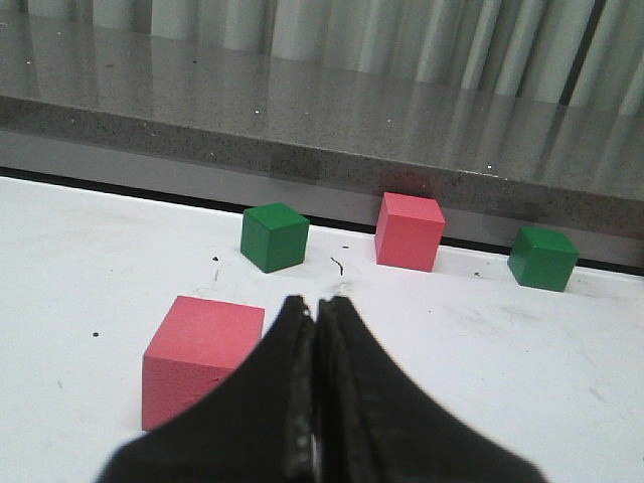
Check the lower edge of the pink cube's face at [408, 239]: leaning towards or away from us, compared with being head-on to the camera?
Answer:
away
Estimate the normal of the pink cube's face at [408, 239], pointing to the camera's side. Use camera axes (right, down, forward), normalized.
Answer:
(-0.06, 0.47, -0.88)
